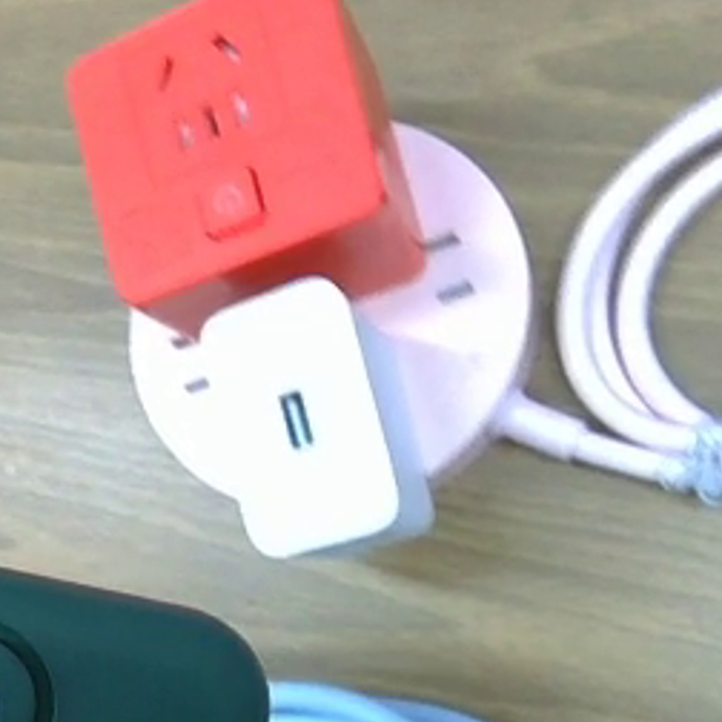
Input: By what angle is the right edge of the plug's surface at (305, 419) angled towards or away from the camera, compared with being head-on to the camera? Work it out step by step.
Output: Normal (right, down, forward): [-0.18, -0.15, -0.97]
Result: towards by 13°
